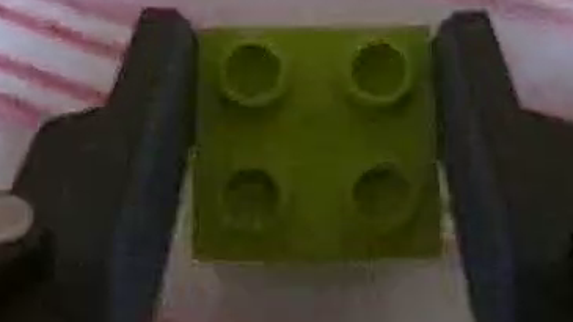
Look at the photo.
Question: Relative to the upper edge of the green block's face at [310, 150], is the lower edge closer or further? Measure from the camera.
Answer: further

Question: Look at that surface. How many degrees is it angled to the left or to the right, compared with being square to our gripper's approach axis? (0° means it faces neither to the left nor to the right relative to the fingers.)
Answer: to the left by 4 deg

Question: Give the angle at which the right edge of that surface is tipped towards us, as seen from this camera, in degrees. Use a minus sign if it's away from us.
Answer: 3

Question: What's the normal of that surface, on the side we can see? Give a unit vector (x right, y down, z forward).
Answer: (-0.08, 0.19, -0.98)

